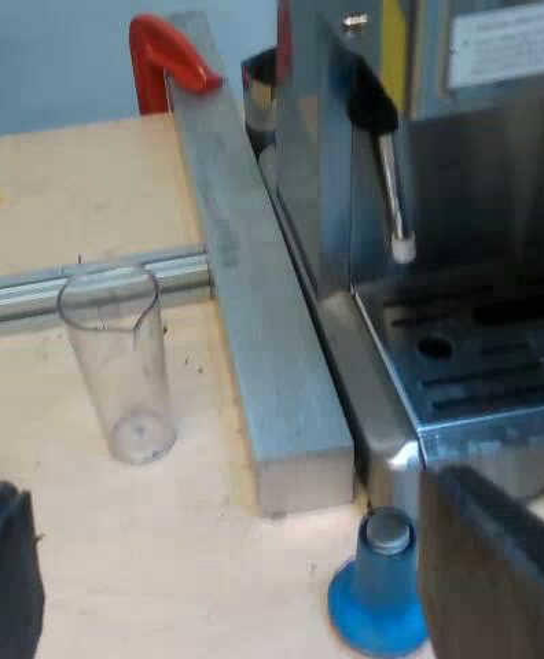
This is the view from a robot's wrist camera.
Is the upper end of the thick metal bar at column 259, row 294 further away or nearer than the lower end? Further away.
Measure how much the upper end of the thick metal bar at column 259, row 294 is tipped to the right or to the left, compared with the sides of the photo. To the left by 16 degrees.
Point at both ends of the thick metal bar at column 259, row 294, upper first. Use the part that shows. column 195, row 73 and column 321, row 508
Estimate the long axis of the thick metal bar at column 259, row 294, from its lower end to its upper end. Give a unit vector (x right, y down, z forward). x=-0.19, y=-0.66, z=0.73
